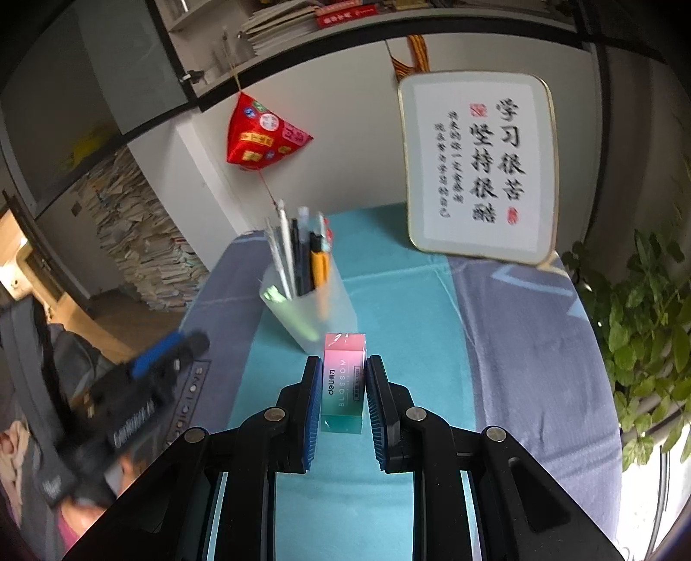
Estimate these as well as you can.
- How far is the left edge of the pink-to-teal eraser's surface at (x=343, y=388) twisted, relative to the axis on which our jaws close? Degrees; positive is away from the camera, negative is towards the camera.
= 1
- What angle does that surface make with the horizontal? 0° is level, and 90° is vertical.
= 31°
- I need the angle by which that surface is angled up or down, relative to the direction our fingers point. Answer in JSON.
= {"direction": "up", "degrees": 31}
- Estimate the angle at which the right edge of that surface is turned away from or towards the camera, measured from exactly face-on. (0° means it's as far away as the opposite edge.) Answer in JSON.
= {"direction": "none", "degrees": 0}
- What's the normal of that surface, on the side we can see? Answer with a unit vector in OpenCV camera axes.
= (0.00, -0.33, -0.94)
